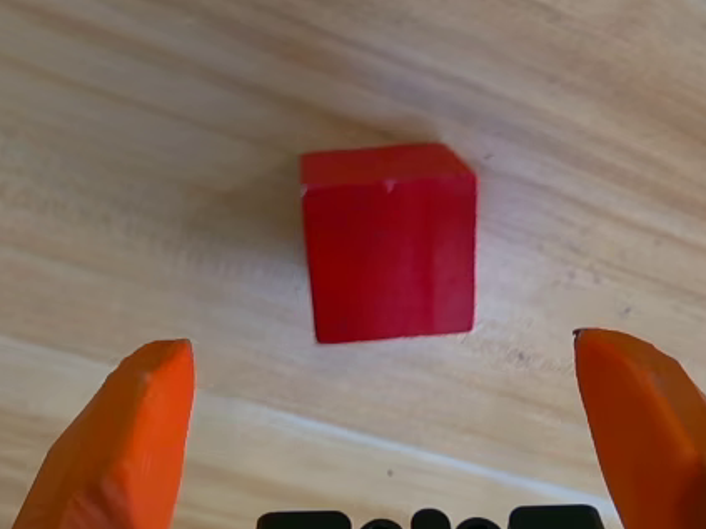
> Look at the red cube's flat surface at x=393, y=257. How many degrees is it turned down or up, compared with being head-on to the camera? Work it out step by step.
Normal (right, down, forward): (0.10, 0.34, -0.94)
Result: down by 19 degrees
